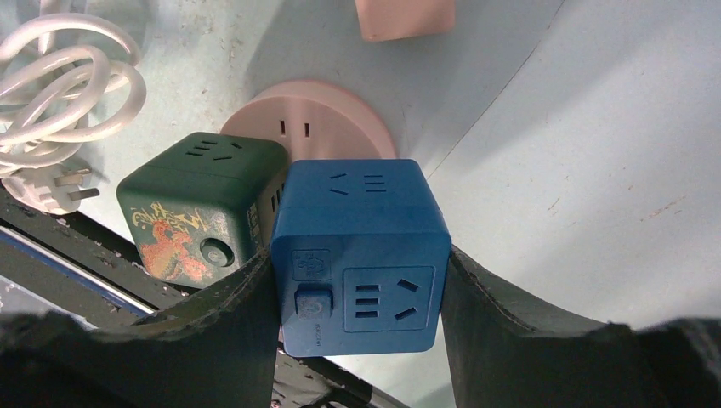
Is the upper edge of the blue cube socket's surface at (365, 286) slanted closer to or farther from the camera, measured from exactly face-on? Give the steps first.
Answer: Normal (right, down, forward): (0.05, 0.48, -0.87)
Result: Closer to the camera
